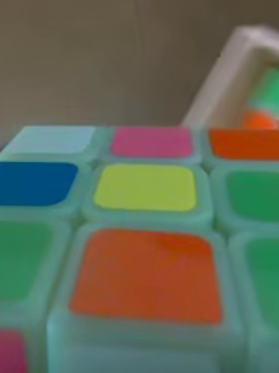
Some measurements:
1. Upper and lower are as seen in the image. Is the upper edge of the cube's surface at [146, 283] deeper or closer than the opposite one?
Deeper.
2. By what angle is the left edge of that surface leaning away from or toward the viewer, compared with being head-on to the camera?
Toward by 2°.
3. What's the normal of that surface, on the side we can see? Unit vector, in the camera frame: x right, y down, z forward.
x=0.01, y=-0.84, z=-0.54
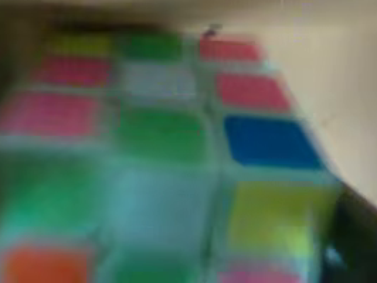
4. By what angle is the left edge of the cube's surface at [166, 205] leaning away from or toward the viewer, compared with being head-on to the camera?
Toward by 5°.
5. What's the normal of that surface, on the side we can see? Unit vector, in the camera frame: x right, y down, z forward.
x=0.13, y=0.25, z=-0.96
